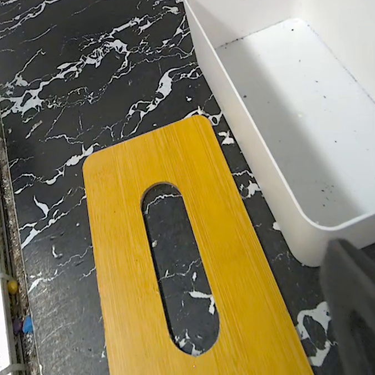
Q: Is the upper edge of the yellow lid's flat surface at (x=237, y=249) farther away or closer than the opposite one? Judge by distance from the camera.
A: Farther away
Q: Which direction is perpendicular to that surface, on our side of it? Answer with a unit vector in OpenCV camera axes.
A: x=-0.13, y=-0.36, z=-0.93
